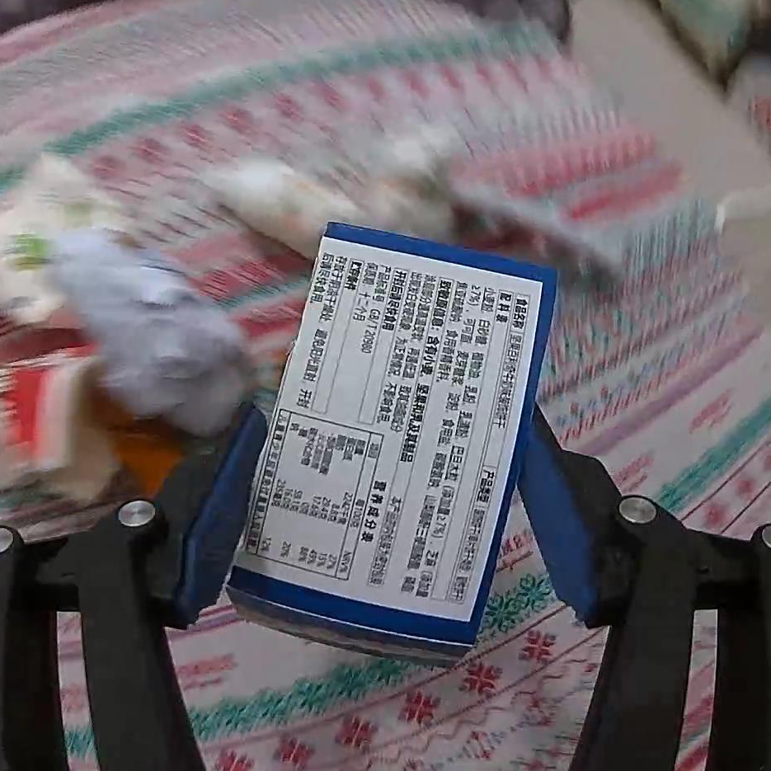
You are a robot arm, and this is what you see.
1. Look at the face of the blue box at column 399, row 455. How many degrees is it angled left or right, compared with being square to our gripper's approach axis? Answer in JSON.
{"direction": "left", "degrees": 6}
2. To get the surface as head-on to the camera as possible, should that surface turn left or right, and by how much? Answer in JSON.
{"turn": "right", "degrees": 2}
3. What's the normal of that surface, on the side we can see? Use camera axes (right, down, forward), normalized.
x=-0.06, y=-0.20, z=-0.98
